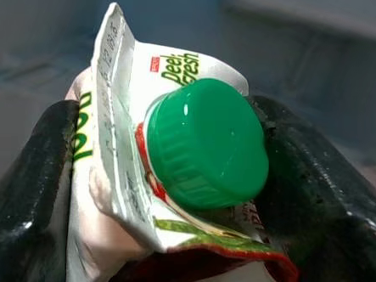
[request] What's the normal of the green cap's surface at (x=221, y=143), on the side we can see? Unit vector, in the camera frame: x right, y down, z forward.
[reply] x=0.56, y=-0.28, z=-0.78
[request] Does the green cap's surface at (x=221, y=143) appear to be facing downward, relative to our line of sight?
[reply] No
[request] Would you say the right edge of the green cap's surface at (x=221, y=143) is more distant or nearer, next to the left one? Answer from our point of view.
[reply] More distant
